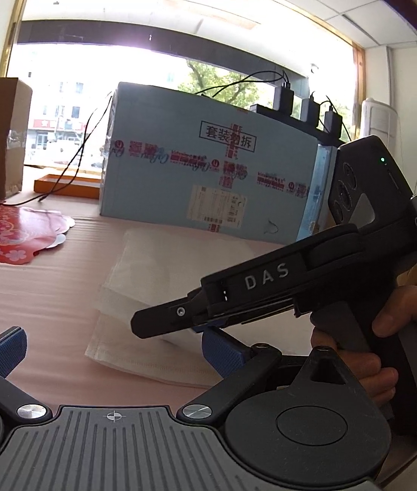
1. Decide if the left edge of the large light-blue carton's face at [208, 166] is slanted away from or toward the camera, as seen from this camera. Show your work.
Normal (right, down, forward): (0.31, 0.31, -0.90)
Result: Toward.
